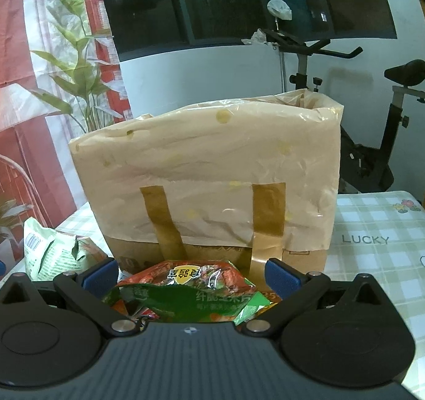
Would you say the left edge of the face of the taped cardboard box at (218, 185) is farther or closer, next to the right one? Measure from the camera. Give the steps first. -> Normal (right, down, forward): [-0.28, 0.50, -0.82]
Result: farther
